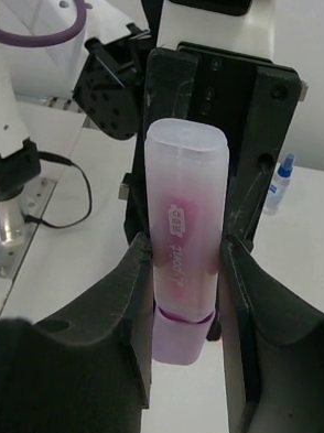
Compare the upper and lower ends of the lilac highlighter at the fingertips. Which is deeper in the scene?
Lower
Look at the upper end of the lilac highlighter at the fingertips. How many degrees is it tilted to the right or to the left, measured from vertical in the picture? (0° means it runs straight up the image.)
Right by 2 degrees
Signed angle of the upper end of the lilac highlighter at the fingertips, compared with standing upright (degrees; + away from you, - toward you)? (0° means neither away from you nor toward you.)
8
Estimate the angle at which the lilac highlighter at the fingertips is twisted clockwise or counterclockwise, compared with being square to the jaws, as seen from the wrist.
CW by 3 degrees
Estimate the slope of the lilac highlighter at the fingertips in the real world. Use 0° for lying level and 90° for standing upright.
77 degrees
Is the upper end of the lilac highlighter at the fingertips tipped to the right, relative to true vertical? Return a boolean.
False
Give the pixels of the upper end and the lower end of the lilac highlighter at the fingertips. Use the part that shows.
[190, 119] and [181, 364]
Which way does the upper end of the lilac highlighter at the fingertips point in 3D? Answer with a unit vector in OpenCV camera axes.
[0.00, -0.77, -0.63]
